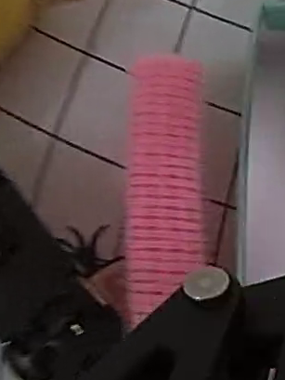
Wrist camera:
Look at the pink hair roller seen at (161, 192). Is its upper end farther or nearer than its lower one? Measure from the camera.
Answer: farther
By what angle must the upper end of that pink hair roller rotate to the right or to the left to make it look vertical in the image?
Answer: turn it left by 2°
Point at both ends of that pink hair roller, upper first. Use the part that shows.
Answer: (172, 54) and (163, 329)
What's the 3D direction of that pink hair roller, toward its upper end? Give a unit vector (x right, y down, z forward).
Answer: [0.09, -0.98, 0.18]
